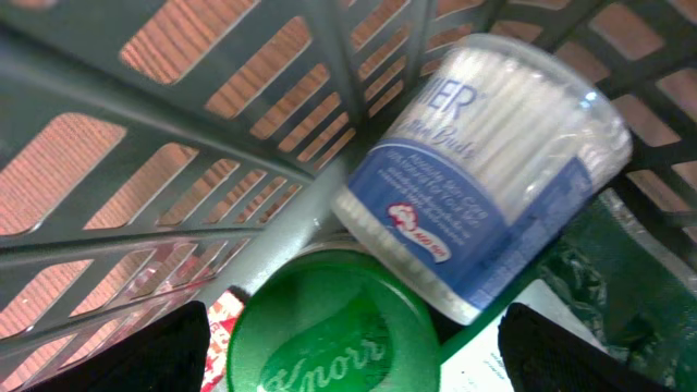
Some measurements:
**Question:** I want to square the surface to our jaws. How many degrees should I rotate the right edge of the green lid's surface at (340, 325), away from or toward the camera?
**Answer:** Turn it away from the camera by 3°.

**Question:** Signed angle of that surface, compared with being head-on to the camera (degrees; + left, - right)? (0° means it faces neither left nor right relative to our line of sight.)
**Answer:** 5

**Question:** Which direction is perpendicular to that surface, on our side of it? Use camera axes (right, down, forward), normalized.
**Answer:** (-0.05, 0.02, -1.00)

